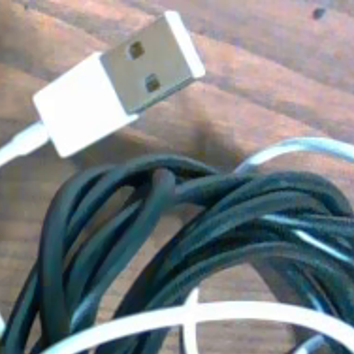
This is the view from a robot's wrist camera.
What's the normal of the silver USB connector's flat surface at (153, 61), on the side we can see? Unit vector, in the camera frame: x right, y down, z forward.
x=-0.22, y=0.33, z=-0.92
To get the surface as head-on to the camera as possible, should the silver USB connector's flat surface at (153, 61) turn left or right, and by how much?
Turn it 14 degrees right
